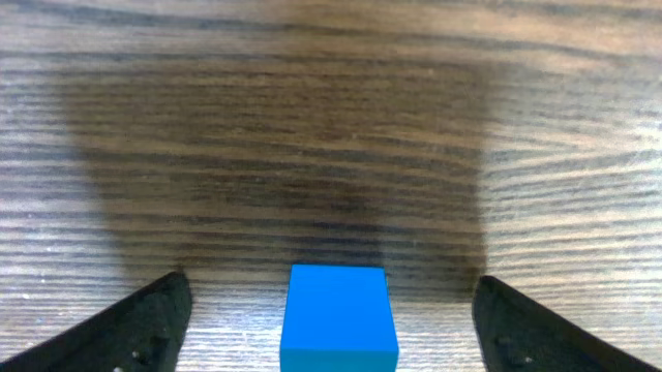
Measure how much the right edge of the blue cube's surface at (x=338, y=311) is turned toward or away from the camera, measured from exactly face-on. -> 4 deg away
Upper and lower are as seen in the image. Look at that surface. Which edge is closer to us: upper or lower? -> lower
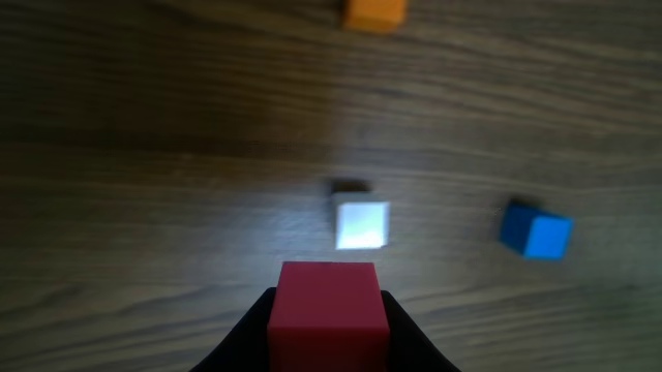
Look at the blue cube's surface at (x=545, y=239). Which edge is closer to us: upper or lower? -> upper
